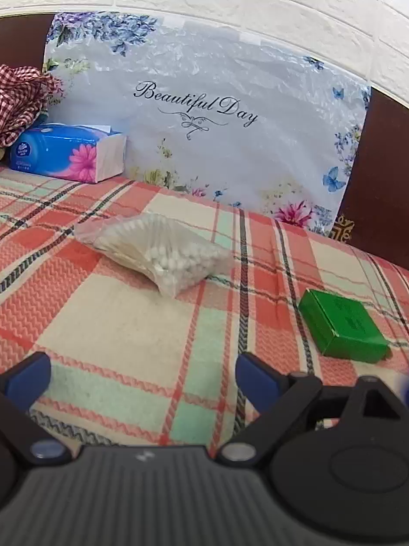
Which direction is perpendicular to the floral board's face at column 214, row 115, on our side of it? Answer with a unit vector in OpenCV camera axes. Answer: x=-0.07, y=0.44, z=-0.90
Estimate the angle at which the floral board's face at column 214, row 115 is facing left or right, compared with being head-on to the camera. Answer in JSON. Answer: {"direction": "left", "degrees": 1}
